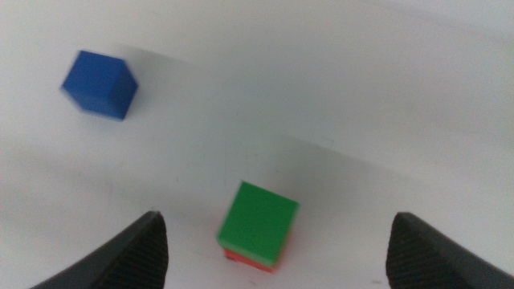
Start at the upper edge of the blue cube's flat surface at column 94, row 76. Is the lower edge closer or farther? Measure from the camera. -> Closer.
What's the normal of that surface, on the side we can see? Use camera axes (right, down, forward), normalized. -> x=0.15, y=-0.25, z=-0.96
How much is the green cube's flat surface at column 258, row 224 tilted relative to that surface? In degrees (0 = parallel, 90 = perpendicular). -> 8 degrees.
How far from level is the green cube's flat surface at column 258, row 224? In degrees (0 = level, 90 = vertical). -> 3 degrees.
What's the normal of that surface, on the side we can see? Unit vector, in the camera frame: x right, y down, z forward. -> x=0.04, y=-0.33, z=-0.94
